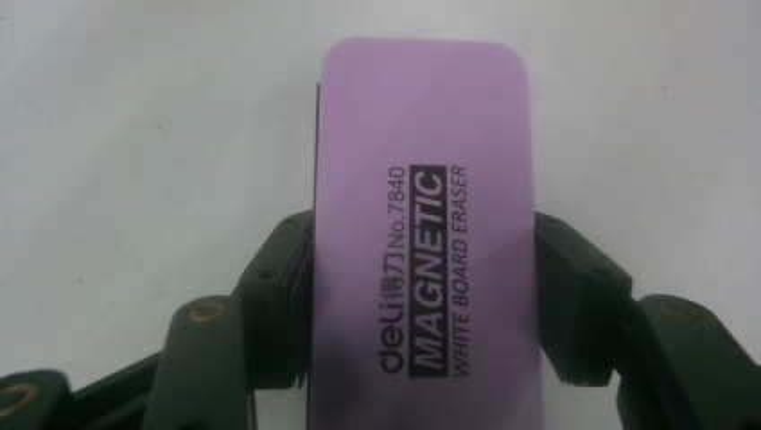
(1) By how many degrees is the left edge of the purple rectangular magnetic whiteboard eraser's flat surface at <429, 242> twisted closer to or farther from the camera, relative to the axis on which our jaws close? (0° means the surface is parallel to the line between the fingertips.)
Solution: Closer by 2 degrees
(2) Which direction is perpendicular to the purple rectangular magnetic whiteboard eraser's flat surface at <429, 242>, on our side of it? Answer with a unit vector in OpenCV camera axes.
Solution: [0.03, -0.16, -0.99]
